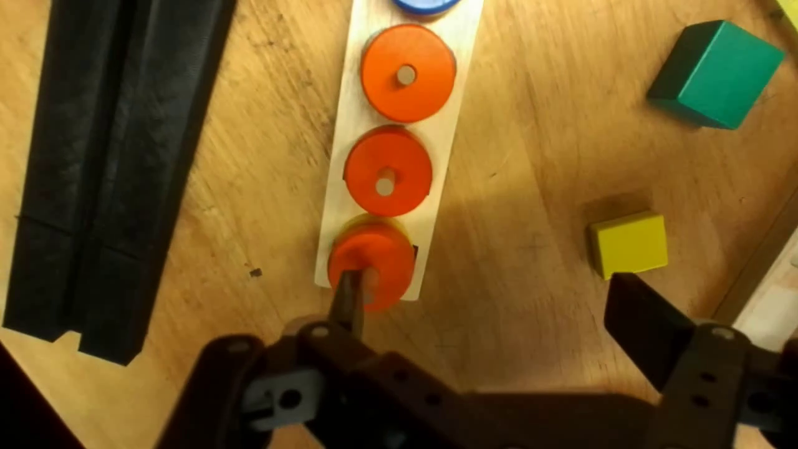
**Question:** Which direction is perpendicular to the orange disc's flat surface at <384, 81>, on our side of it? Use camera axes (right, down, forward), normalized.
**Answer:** x=0.02, y=0.30, z=-0.95

